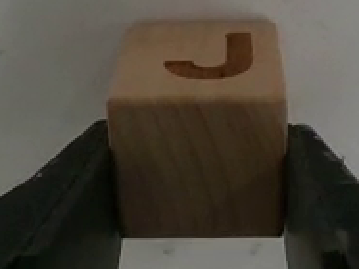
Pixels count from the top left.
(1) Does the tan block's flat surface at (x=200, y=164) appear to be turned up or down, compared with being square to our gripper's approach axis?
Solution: up
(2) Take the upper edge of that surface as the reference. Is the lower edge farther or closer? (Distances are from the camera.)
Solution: farther
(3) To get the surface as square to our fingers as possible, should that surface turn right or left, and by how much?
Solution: turn it 1° right
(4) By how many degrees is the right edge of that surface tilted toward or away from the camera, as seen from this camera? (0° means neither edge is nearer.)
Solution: 3° toward the camera
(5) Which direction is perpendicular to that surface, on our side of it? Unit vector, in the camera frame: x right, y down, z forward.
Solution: x=-0.07, y=0.53, z=-0.85
